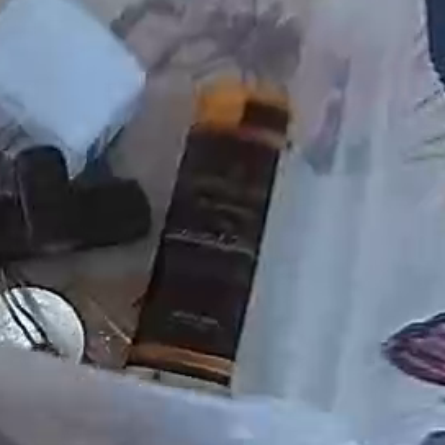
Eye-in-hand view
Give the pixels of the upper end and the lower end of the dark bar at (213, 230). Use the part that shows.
(245, 79) and (178, 379)
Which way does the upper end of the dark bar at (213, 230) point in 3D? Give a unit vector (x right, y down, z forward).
[0.17, -0.87, 0.46]
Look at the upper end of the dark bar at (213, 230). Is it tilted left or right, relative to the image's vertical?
right
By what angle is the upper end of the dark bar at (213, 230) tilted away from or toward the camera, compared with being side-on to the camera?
28° away from the camera
